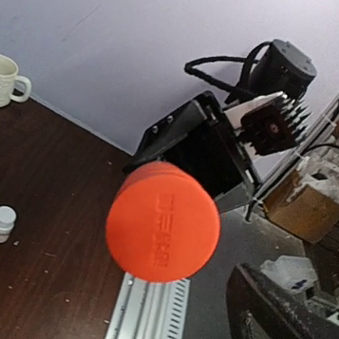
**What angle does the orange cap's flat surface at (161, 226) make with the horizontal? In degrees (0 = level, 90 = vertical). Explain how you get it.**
Normal (right, down, forward): x=0.03, y=0.12, z=-0.99
Up: x=0.52, y=-0.66, z=-0.54
Result: 62 deg.

